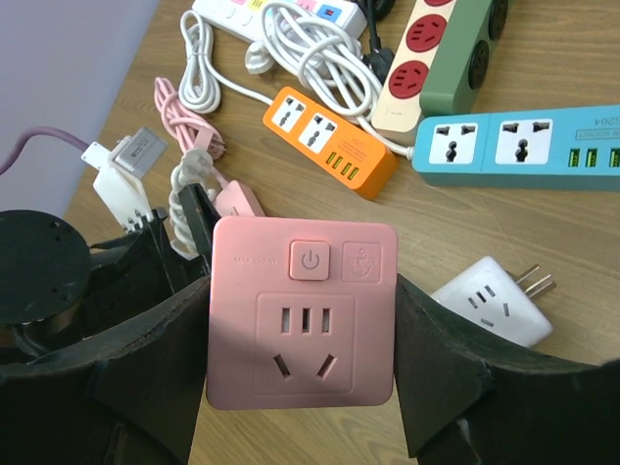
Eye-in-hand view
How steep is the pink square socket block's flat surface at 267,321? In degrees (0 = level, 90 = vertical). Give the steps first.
Normal (right, down, forward): (0.13, -0.11, -0.98)
Up: (-0.55, -0.23, -0.80)
Result: 42°
